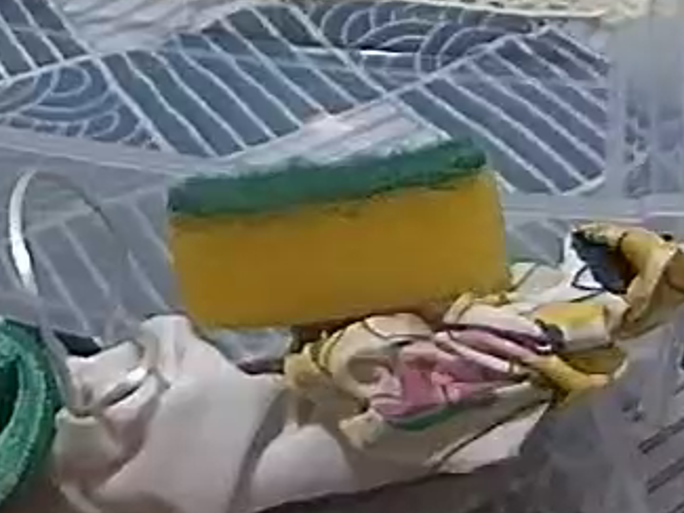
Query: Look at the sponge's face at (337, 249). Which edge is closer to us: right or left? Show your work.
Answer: Normal (right, down, forward): [-0.15, 0.24, -0.96]
Result: The right edge.
